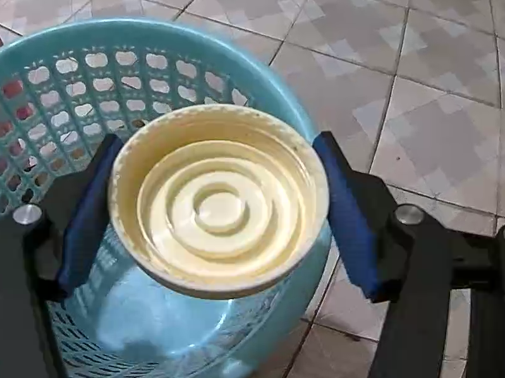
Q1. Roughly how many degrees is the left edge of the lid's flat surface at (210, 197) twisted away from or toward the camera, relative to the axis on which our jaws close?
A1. away by 1 degree

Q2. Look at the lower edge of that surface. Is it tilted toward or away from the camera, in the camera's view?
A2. toward

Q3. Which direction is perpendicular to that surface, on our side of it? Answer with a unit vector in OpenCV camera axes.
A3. (0.07, -0.39, -0.92)

